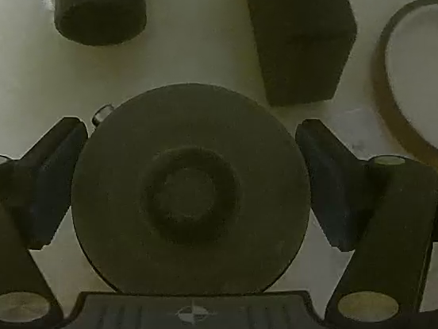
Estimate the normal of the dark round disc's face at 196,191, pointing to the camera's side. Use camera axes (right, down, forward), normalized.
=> x=-0.03, y=-0.22, z=-0.98
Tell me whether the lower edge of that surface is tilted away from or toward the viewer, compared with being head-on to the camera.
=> toward the viewer
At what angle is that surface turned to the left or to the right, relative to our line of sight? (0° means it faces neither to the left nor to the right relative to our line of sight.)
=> 4 degrees to the left
